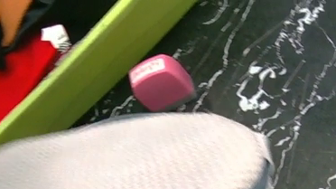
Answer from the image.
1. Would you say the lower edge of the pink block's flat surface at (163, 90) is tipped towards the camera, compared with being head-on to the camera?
no
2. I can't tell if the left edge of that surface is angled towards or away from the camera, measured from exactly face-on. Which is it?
towards the camera
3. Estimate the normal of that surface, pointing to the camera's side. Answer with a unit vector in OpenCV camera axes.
[0.18, 0.77, -0.61]
